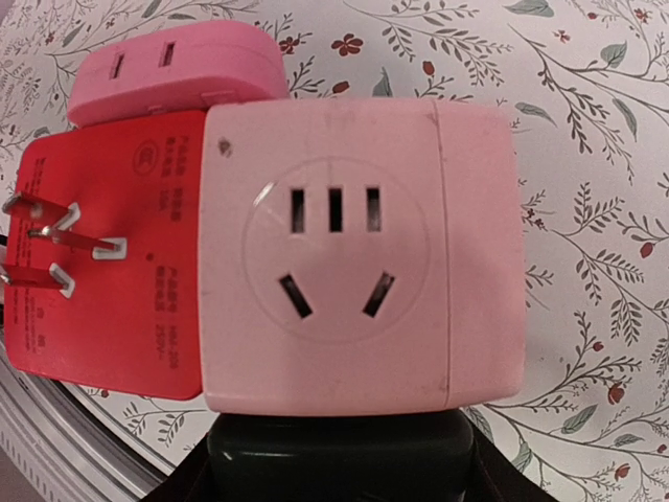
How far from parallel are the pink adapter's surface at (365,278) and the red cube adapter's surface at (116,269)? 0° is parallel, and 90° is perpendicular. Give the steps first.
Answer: Normal (right, down, forward): (-0.01, -0.08, -1.00)
Other normal: (0.00, -0.12, -0.99)
Result: 2°
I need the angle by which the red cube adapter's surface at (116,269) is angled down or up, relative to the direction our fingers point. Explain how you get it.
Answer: Normal (right, down, forward): (0.00, -0.12, -0.99)
Fingers: (0.00, -0.42, 0.91)
Result: Up by 32°
